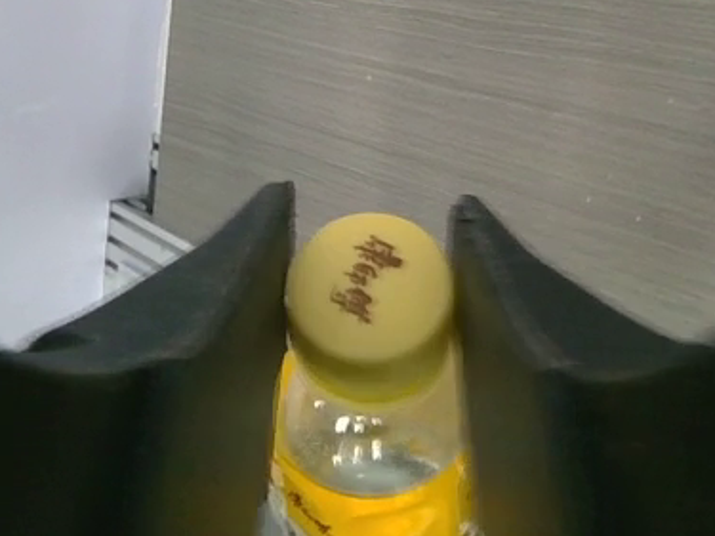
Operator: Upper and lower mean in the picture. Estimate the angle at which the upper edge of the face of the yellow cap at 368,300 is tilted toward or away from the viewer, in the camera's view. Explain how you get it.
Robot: Normal (right, down, forward): (-0.03, -0.47, -0.88)
Result: 26 deg away.
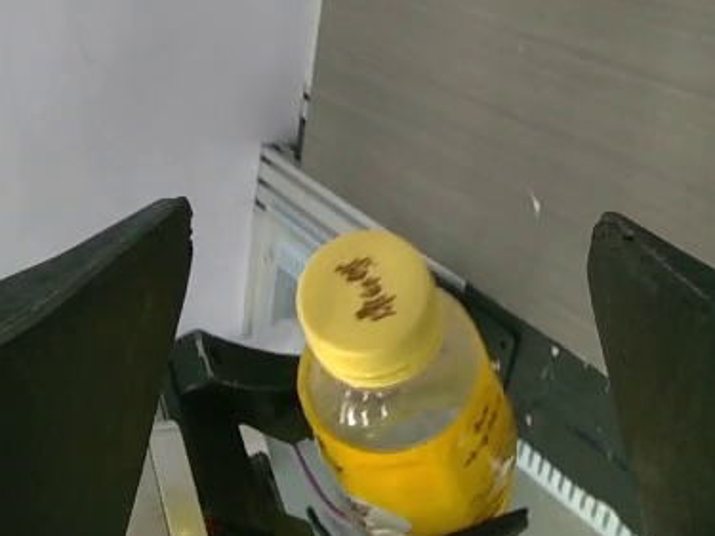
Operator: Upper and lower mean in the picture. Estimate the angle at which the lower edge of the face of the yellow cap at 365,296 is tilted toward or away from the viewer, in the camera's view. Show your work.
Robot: Normal (right, down, forward): (0.00, -0.08, -1.00)
Result: 2 deg toward.
